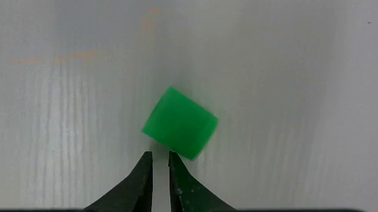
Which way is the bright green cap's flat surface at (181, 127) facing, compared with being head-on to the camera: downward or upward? Down.
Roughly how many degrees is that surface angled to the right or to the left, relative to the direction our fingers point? Left by 1°.
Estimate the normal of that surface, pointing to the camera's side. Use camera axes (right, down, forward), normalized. x=0.08, y=0.11, z=-0.99
